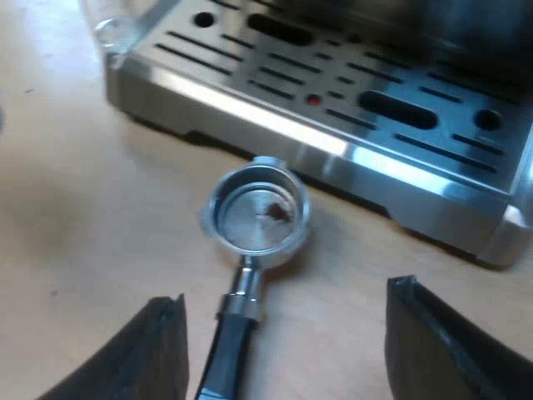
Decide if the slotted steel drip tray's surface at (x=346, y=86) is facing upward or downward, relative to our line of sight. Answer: upward
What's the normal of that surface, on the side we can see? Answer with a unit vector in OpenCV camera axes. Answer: [-0.03, -0.54, -0.84]
